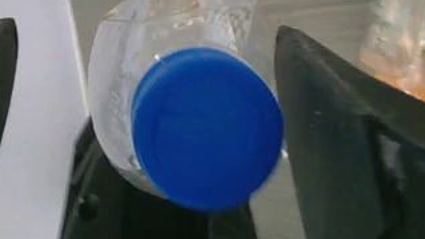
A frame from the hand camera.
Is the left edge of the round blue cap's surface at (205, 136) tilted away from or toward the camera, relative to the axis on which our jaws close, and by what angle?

3 deg away

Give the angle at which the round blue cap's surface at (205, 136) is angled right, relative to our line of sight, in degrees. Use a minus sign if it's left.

3

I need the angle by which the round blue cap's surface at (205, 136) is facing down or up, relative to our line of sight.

18 deg down

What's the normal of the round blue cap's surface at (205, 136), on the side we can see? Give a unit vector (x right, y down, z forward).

(0.05, 0.28, -0.96)

